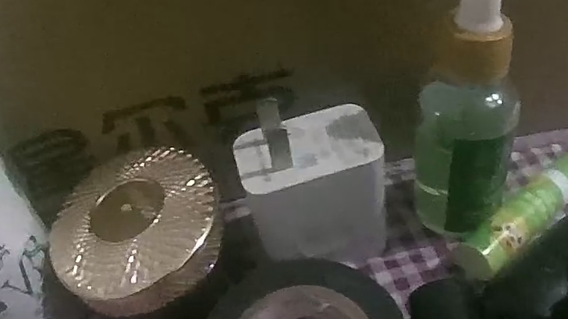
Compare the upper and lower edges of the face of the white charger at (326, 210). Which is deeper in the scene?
Lower.
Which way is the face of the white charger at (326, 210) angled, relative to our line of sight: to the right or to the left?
Right.
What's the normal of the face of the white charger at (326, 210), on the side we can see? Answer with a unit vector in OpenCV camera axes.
[0.22, 0.64, -0.74]
